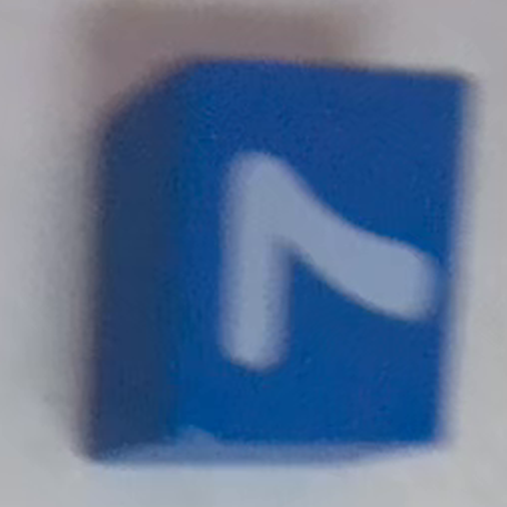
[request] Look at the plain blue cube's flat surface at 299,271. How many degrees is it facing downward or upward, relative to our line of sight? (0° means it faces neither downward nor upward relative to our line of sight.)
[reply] 13° up.
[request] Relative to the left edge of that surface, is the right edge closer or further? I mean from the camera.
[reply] Further.
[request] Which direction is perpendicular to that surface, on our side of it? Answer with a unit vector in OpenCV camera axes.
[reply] [0.53, -0.20, -0.83]
